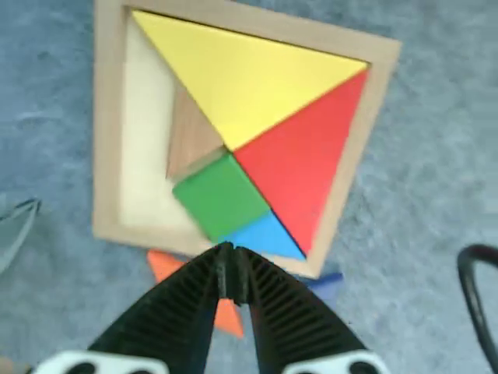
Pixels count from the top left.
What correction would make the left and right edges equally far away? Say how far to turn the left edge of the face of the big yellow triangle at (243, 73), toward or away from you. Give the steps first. Normal (right, down, forward): x=-0.04, y=0.43, z=-0.90
Result: Turn it toward me by 3°
